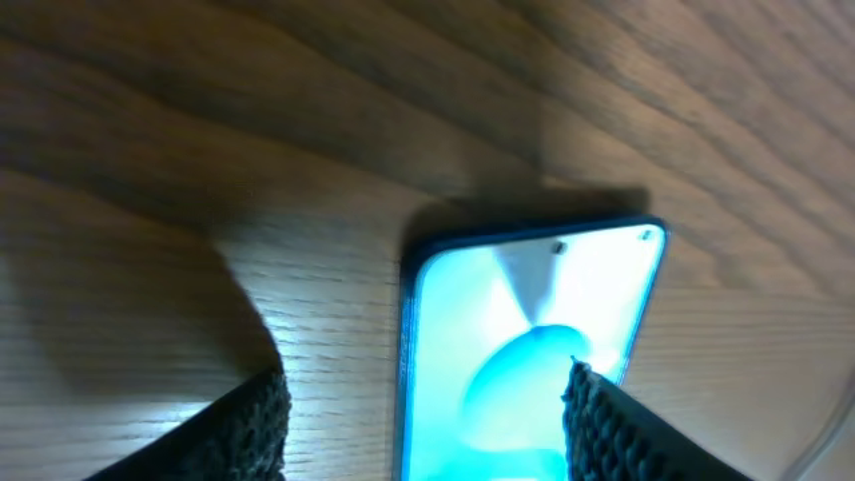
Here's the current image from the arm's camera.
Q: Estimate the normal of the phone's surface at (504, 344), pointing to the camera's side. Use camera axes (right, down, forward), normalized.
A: (0.36, 0.41, -0.84)
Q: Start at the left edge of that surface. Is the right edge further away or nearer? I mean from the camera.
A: Further away
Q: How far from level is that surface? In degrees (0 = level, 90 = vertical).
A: 3 degrees
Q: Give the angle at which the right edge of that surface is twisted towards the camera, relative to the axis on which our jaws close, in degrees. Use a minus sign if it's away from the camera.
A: -22
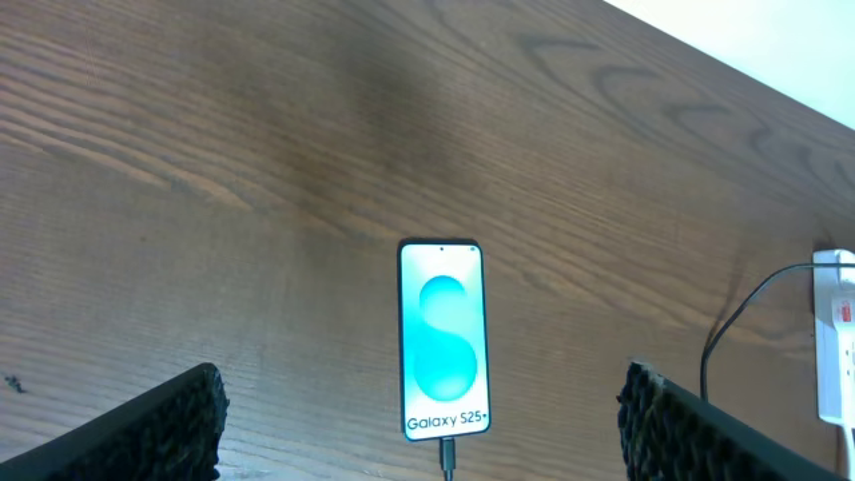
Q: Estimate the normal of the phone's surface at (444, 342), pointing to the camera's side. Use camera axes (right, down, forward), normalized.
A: (0.29, -0.17, -0.94)
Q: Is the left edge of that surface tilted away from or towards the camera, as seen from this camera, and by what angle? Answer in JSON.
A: {"direction": "towards", "degrees": 19}
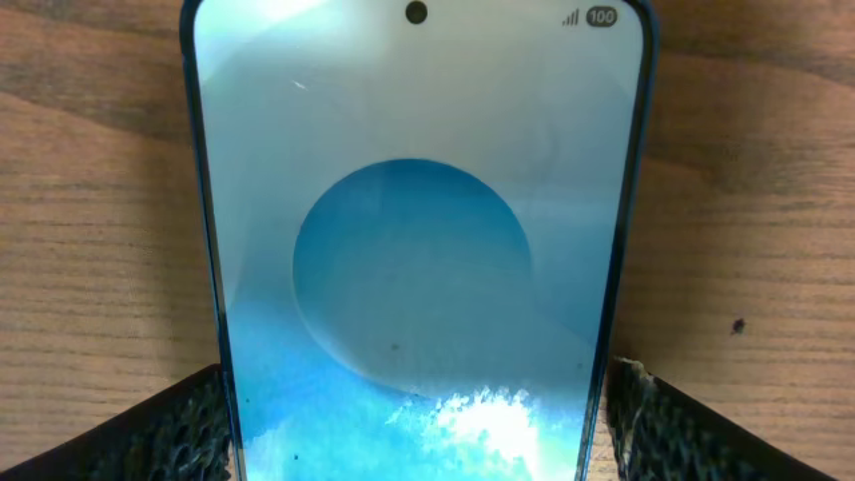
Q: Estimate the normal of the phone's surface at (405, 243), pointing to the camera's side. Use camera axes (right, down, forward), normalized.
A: (-0.02, 0.28, -0.96)
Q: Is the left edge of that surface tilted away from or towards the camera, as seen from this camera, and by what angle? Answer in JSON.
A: {"direction": "away", "degrees": 4}
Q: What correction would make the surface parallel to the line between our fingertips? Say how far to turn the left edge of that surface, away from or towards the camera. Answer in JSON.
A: {"turn": "none", "degrees": 0}
